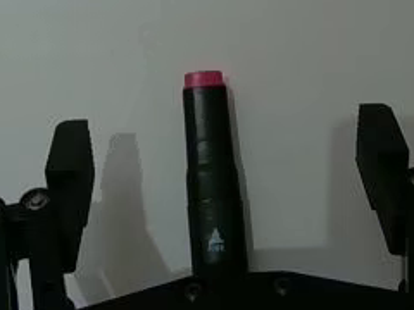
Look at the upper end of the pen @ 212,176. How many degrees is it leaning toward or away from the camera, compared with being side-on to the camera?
away by 10 degrees
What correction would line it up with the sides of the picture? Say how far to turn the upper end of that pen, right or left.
turn it right by 4 degrees
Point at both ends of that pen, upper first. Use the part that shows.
205,71 and 221,290
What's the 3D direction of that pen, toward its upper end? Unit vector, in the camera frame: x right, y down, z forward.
[-0.07, -0.98, 0.20]
